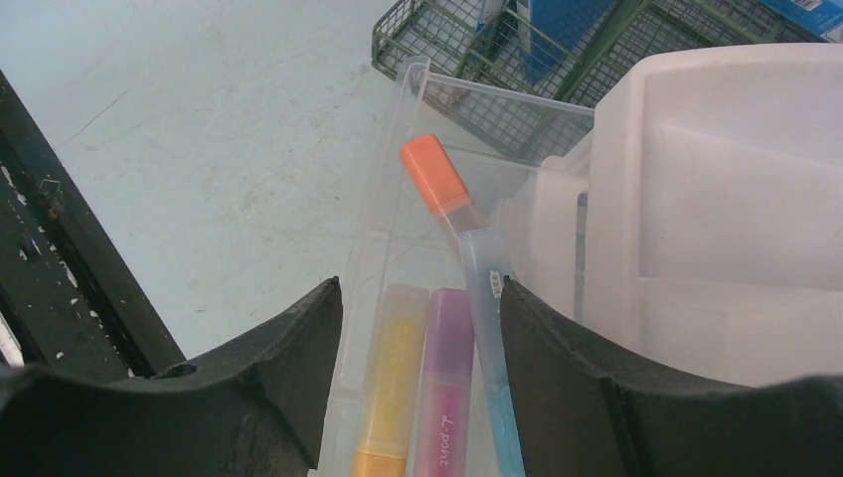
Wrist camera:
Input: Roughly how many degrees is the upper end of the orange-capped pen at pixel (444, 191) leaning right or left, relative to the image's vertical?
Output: 31° left
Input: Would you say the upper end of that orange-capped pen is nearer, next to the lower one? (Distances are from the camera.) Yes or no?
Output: No
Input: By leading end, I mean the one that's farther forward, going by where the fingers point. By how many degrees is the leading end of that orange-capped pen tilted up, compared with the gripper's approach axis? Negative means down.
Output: 27
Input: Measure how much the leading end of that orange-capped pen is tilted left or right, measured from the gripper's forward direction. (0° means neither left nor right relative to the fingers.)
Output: 32° left
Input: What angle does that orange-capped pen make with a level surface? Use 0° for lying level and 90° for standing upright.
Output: 0°
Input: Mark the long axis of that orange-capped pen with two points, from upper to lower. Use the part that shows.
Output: (412, 138) and (475, 243)
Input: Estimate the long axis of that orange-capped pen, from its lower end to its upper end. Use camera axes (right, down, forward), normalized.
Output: (-0.49, -0.85, 0.18)
